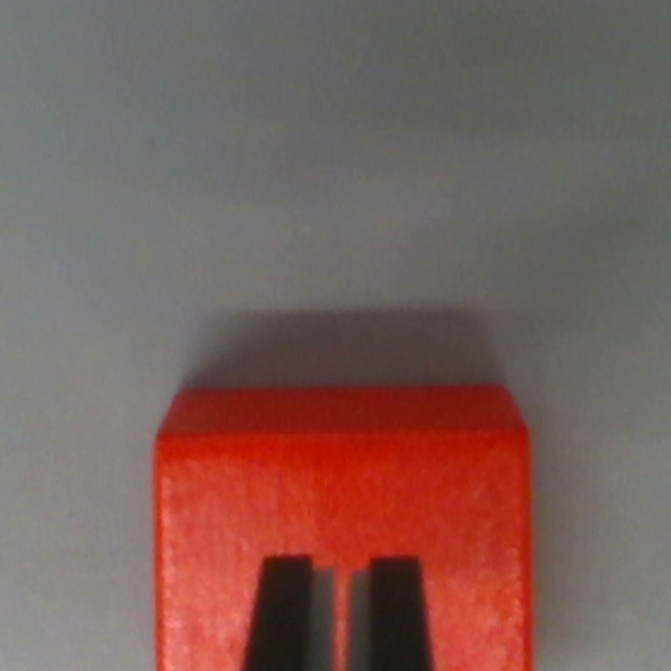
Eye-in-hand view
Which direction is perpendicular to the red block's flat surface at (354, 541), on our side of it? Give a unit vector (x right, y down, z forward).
x=0.05, y=0.20, z=-0.98
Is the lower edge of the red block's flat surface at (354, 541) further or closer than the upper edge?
further
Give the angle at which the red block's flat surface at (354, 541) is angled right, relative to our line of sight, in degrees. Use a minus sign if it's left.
4
